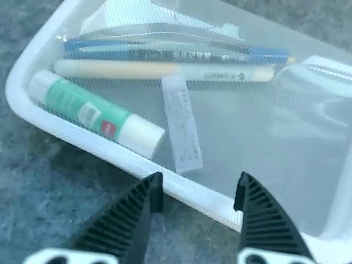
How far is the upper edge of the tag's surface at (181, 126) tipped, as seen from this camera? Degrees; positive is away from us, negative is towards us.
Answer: 18
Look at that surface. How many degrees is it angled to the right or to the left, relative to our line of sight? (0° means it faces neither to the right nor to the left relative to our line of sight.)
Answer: 4° right
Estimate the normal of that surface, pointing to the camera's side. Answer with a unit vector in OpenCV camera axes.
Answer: (0.05, -0.28, -0.96)
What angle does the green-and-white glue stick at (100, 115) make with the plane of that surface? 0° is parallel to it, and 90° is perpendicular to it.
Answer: 8°
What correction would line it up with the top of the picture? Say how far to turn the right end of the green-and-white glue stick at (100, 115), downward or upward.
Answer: Turn it 27° up
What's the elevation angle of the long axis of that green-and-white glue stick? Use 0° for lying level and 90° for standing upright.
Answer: 8°
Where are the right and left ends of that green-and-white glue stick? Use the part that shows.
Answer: (158, 145) and (31, 80)
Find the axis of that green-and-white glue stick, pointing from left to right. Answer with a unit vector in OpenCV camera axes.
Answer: (0.89, 0.46, 0.05)
